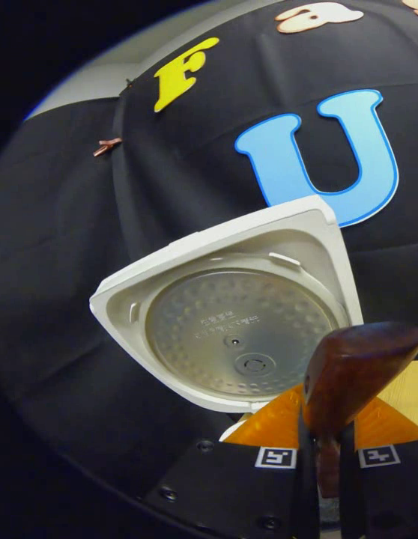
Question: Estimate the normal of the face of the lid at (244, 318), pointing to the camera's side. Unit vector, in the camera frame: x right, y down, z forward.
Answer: [-0.25, 0.44, -0.86]

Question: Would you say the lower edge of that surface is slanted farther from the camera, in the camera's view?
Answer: Yes.

